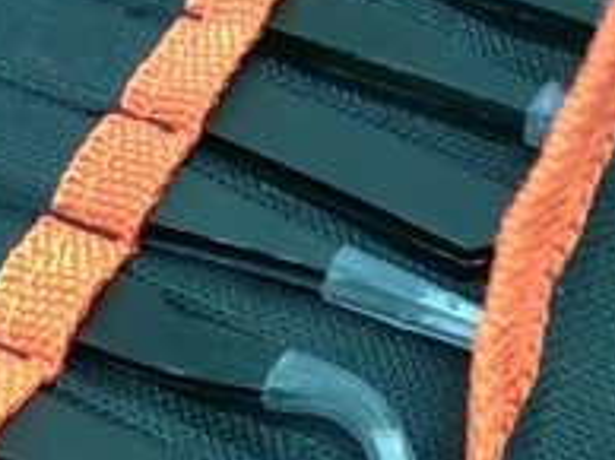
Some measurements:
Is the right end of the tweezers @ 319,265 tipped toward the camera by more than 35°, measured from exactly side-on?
no

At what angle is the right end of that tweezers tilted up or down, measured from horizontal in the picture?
21° down

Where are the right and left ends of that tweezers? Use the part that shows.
478,327 and 156,201

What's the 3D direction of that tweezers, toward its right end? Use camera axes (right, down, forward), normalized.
x=0.89, y=0.33, z=-0.31

